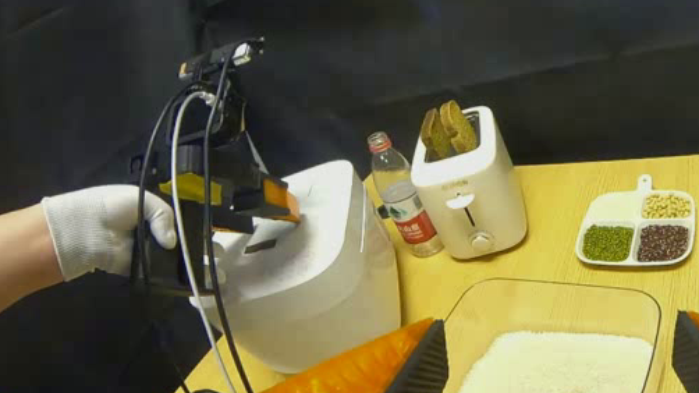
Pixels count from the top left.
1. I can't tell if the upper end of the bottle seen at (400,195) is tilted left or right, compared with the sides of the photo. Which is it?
Left.
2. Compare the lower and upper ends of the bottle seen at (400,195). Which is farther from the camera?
Lower.
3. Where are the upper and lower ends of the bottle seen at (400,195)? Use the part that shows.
(375,133) and (427,256)
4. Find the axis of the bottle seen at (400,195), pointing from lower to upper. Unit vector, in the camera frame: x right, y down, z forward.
x=-0.36, y=-0.88, z=-0.32
